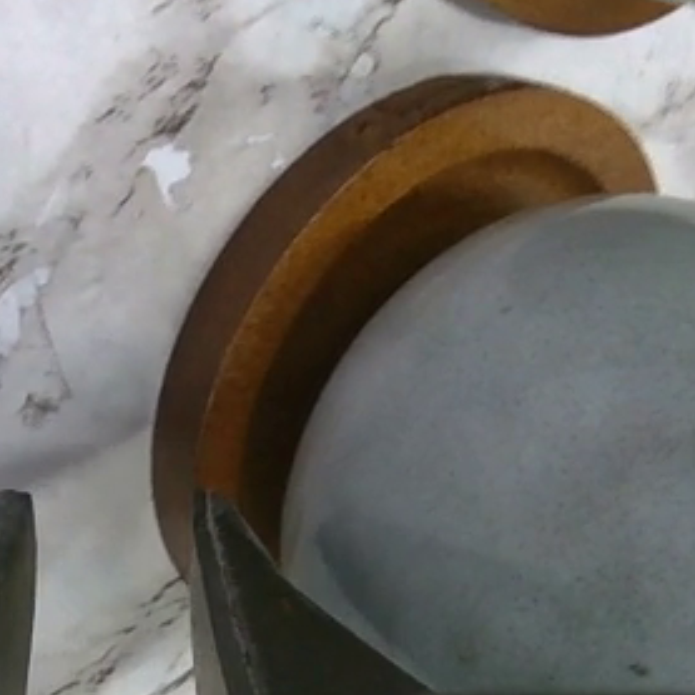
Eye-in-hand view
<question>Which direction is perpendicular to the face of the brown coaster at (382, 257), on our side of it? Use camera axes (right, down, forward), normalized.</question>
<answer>x=0.63, y=0.39, z=-0.67</answer>
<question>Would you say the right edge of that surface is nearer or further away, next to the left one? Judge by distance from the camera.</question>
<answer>Further away</answer>
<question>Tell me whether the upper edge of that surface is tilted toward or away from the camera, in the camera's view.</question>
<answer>Toward the camera</answer>
